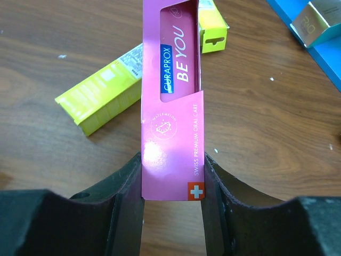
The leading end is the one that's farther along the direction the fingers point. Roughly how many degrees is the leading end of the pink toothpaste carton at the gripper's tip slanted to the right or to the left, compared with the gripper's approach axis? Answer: 1 deg to the left
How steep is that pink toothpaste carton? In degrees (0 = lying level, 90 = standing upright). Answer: 7 deg
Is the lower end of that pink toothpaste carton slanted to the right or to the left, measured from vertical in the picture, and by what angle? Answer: 1 deg to the right
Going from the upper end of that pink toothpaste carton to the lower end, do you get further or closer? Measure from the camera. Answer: Closer
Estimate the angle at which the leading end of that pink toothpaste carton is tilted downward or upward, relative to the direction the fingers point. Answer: 28 deg upward
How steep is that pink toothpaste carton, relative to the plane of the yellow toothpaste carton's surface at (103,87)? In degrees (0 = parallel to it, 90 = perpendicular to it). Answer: 9 deg
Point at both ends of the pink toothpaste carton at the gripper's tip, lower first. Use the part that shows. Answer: (174,200) and (171,0)
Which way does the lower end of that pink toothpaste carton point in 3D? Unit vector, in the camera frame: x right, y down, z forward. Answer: [0.01, 0.98, -0.21]
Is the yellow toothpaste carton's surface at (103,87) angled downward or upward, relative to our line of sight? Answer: Upward
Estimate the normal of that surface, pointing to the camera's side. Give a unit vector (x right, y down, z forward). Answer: [0.11, -0.37, -0.92]
